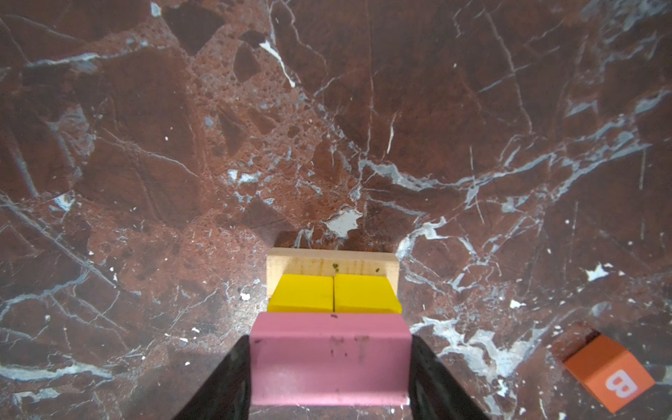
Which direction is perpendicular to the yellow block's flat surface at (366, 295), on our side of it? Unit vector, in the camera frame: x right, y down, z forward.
x=0.06, y=-0.95, z=-0.30
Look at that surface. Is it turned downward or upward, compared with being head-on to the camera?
up
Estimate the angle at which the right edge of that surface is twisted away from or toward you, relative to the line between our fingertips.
away by 3°
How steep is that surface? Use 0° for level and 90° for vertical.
83°
